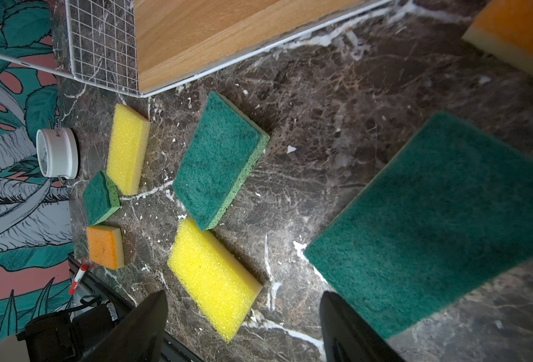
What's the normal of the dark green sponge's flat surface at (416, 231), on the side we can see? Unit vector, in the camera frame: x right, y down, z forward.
[-0.48, 0.07, -0.88]
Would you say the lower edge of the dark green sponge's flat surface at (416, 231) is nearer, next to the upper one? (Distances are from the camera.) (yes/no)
no
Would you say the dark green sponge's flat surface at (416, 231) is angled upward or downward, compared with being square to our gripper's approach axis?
up
